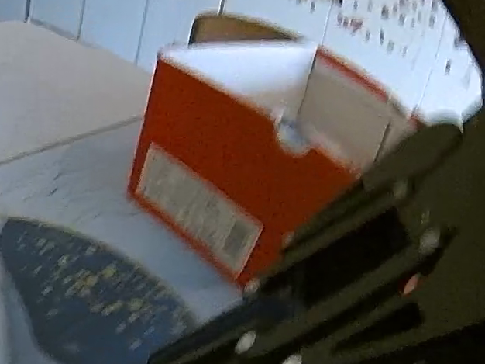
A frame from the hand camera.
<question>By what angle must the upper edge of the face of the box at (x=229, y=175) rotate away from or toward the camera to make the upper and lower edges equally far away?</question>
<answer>Turn it away from the camera by 13 degrees</answer>
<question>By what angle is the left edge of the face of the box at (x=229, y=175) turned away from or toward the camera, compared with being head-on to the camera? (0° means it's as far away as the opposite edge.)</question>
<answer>Away from the camera by 31 degrees</answer>
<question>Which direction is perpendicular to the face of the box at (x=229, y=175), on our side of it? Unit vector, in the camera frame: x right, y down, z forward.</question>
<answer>[-0.49, 0.19, -0.85]</answer>
